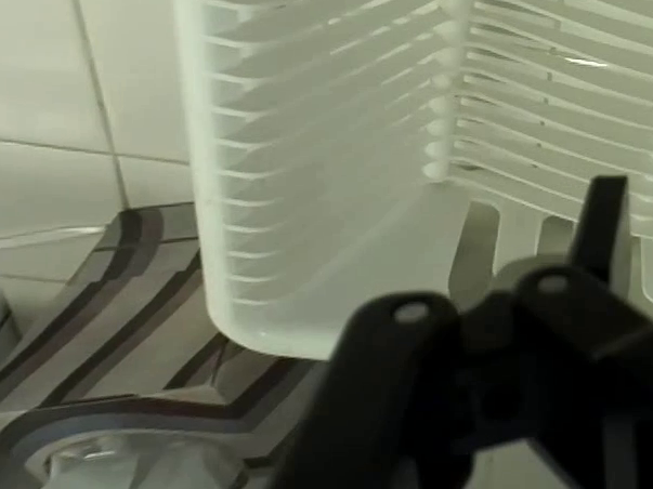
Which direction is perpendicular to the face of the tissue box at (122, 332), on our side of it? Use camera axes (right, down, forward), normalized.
x=-0.36, y=-0.68, z=-0.63
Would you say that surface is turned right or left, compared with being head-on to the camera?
left
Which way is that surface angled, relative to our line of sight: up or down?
up
